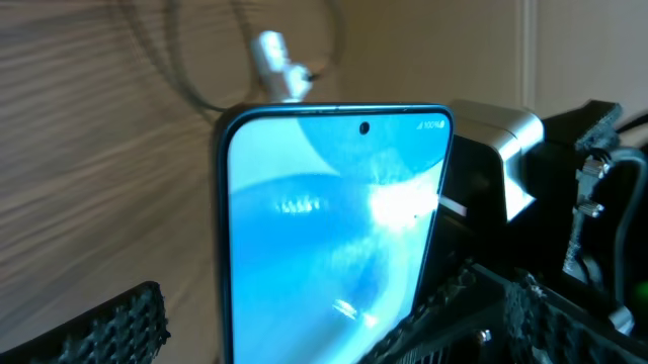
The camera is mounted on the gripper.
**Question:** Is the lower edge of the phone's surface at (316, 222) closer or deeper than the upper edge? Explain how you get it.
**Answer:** Normal (right, down, forward): [0.52, 0.37, -0.77]
Result: Deeper.

